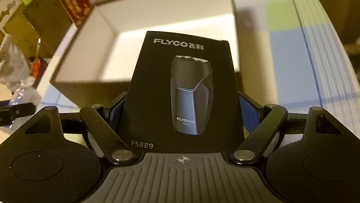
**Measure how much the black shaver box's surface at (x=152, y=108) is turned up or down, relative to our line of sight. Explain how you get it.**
Normal (right, down, forward): (0.07, -0.54, -0.84)
Result: 31° up

